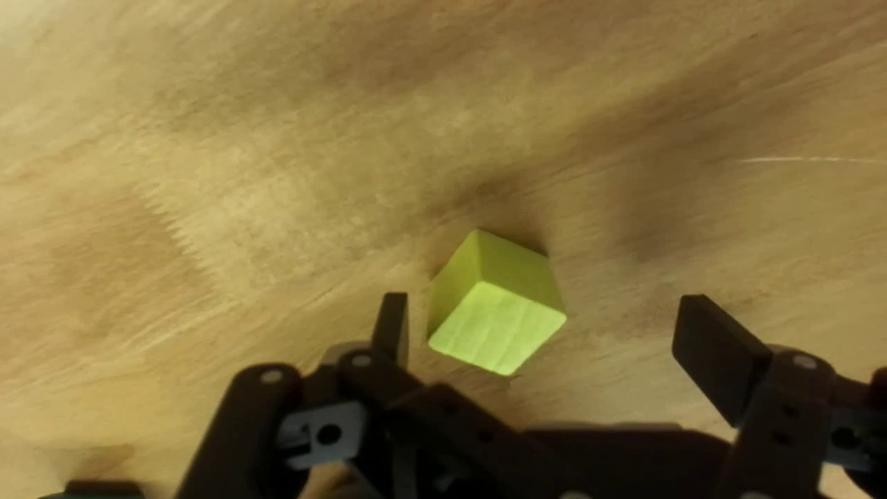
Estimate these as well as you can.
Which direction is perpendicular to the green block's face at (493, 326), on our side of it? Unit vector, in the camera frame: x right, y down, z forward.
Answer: (-0.04, 0.44, -0.90)
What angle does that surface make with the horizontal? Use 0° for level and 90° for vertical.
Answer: 2°
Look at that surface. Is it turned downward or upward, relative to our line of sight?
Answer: down
